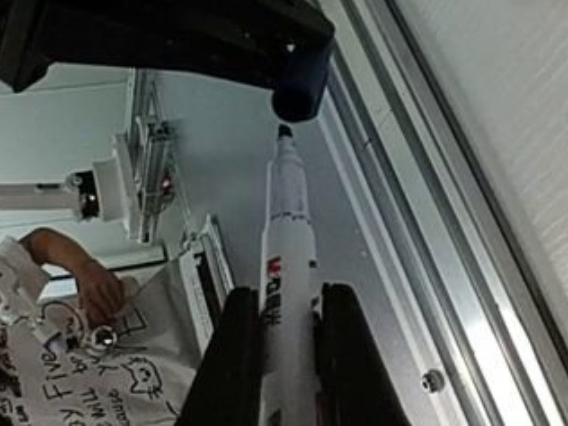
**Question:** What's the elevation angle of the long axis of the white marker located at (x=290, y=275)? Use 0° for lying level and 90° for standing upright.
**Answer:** 24 degrees

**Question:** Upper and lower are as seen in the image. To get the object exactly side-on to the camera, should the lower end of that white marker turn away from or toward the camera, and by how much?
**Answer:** turn it away from the camera by 50 degrees

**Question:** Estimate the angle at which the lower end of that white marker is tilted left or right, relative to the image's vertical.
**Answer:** 0 degrees

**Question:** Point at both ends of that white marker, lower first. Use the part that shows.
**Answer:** (x=291, y=425) and (x=290, y=126)

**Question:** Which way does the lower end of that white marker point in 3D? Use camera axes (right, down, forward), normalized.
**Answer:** [-0.01, 0.61, -0.79]

